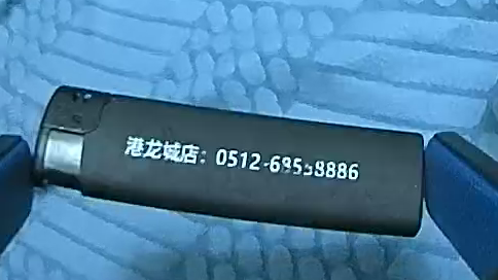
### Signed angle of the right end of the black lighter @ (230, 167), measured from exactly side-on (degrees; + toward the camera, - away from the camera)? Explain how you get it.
Ends: right (426, 193); left (36, 133)
Axis, left to right (right, down, forward): (0.99, 0.15, -0.02)
Result: 2

